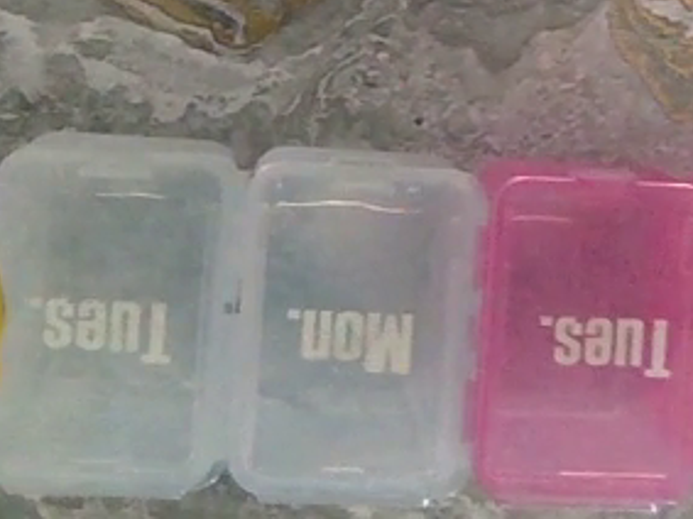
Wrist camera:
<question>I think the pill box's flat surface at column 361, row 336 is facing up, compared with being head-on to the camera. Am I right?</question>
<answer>No.</answer>
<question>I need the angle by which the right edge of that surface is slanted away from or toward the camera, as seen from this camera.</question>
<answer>3 deg away.</answer>
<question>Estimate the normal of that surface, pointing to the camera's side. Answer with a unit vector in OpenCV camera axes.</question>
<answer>x=0.04, y=0.29, z=-0.96</answer>
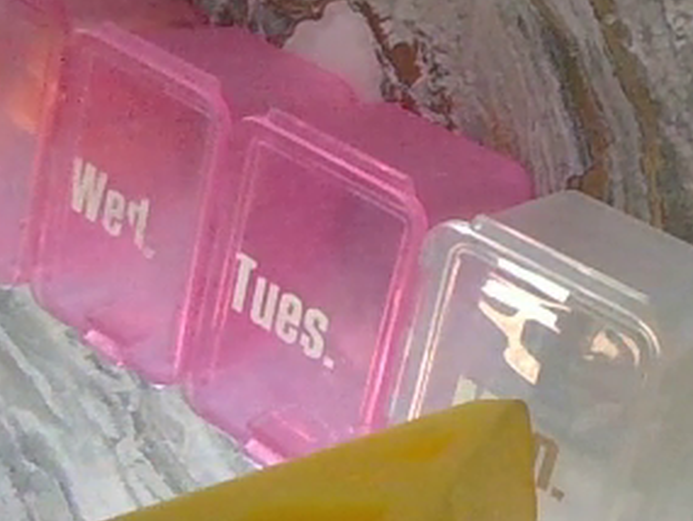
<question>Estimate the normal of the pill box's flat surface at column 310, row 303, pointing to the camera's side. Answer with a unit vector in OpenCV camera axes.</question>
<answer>x=-0.68, y=0.21, z=-0.71</answer>
